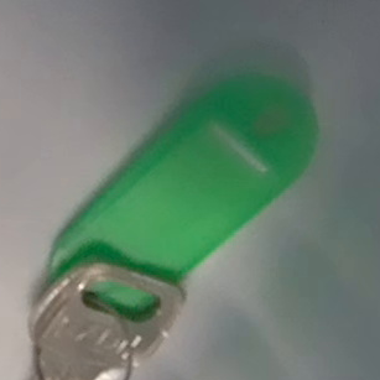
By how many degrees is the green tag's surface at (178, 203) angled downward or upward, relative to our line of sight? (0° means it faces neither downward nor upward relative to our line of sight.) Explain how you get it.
Normal (right, down, forward): [0.32, 0.53, -0.78]
Result: downward by 35°

